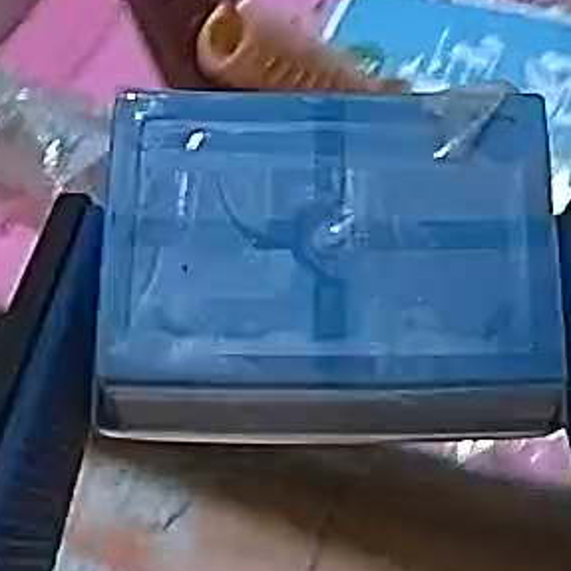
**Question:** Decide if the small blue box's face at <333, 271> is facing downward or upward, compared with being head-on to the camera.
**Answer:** upward

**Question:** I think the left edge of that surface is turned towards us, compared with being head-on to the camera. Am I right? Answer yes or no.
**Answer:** no

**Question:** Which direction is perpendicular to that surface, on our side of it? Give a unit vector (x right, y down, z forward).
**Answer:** [-0.18, -0.18, -0.97]

